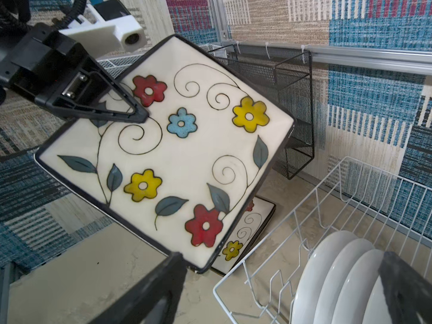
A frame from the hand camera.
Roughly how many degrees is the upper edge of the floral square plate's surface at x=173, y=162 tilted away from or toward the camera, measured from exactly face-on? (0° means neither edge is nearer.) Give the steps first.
Normal (right, down, forward): [-0.01, -0.21, -0.98]
Result: 12° away from the camera
